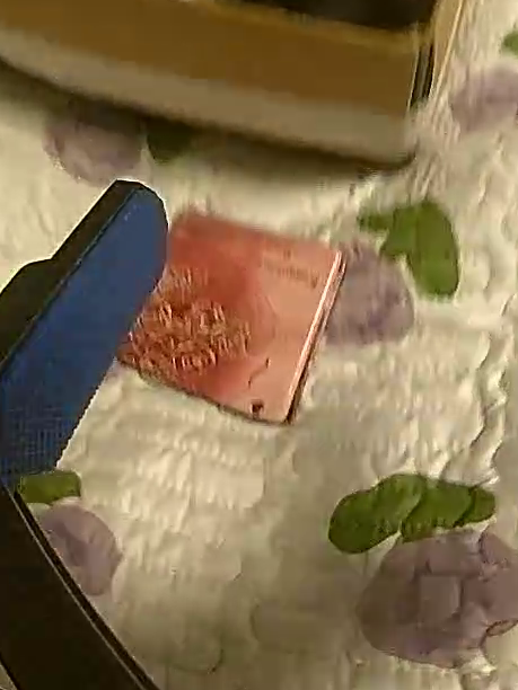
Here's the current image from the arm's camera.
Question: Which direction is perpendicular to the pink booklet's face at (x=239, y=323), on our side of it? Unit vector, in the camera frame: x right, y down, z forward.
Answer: [-0.32, -0.27, -0.91]

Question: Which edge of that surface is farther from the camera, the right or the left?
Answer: The left edge.

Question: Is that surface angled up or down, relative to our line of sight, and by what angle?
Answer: Up by 18°.

